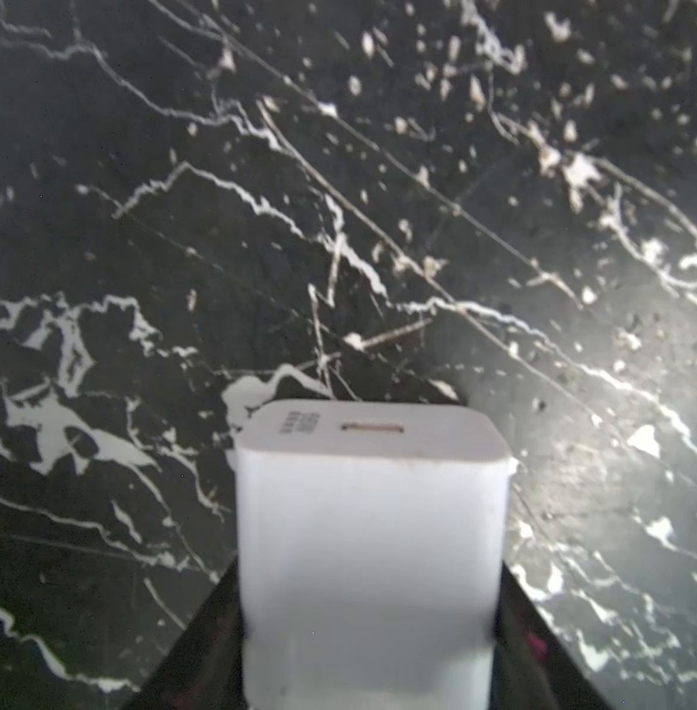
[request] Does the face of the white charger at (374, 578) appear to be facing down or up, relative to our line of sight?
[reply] Down
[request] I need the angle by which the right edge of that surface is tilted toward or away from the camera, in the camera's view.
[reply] 0 degrees
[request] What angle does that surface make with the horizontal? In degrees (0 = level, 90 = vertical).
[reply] 4 degrees
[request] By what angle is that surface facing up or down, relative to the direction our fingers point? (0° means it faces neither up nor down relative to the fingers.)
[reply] 20 degrees up
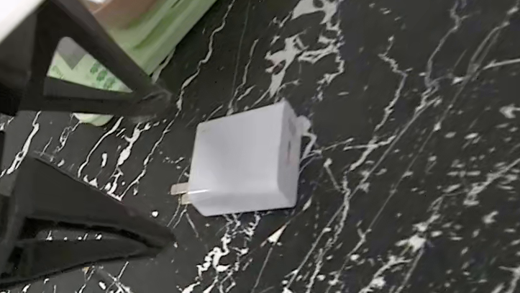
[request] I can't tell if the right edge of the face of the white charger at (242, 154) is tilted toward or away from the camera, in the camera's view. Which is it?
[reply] Toward the camera
